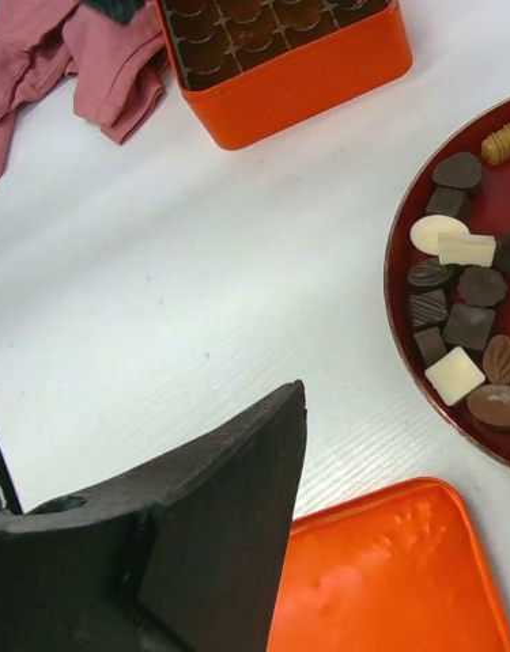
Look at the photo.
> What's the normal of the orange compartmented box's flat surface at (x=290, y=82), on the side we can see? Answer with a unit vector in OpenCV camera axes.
(0.22, 0.80, -0.56)
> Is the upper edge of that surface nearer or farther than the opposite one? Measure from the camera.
Nearer
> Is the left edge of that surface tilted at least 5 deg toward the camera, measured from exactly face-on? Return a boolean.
True
